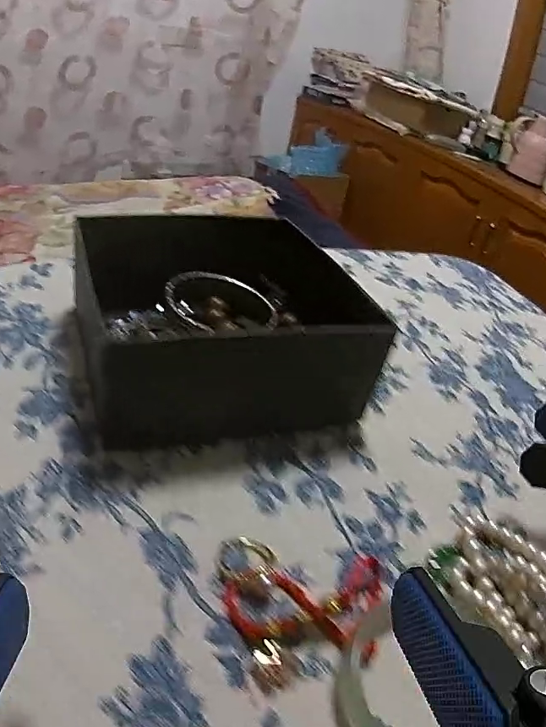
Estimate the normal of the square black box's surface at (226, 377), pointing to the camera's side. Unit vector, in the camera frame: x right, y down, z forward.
[0.36, 0.61, -0.71]

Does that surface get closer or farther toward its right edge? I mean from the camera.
farther

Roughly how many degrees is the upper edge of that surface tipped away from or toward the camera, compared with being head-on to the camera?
41° toward

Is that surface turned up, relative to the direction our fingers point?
no

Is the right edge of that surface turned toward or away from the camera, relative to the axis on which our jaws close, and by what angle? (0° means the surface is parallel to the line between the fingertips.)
16° away

